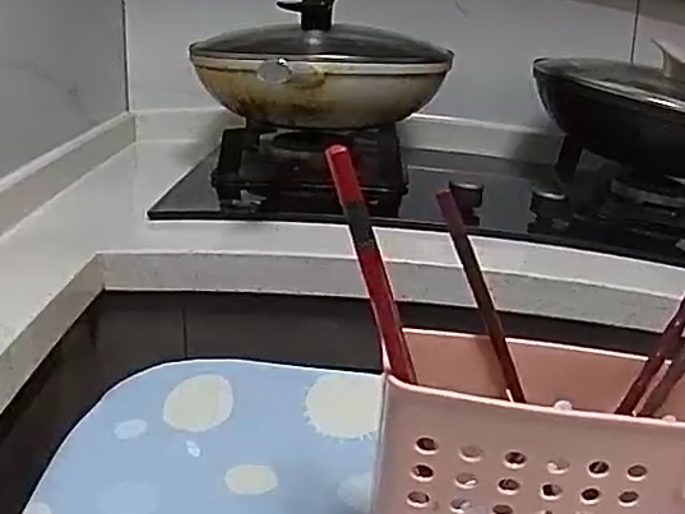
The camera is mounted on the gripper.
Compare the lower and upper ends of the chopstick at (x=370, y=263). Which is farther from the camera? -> lower
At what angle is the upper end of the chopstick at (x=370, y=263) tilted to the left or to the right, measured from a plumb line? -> 19° left
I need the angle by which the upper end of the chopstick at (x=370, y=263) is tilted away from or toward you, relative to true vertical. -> 5° toward
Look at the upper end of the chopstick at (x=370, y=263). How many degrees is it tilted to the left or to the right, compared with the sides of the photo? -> 17° left
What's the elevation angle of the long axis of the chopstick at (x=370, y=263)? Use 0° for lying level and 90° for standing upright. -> 70°
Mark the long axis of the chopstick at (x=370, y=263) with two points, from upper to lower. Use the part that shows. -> (x=333, y=143) and (x=405, y=383)
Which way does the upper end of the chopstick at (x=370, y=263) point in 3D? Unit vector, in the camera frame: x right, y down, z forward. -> [-0.27, -0.89, -0.38]
